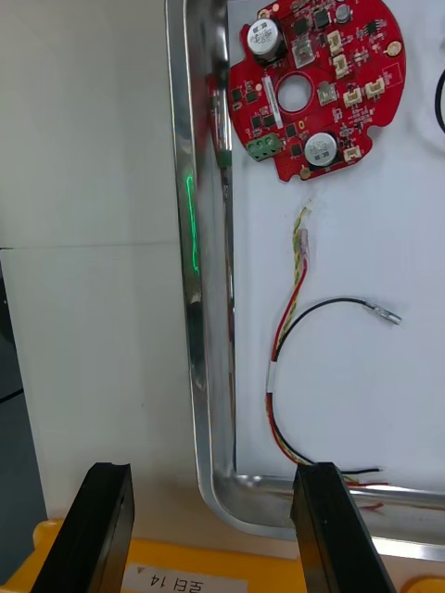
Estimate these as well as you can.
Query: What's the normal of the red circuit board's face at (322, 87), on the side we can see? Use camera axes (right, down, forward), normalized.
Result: (-0.35, 0.29, -0.89)
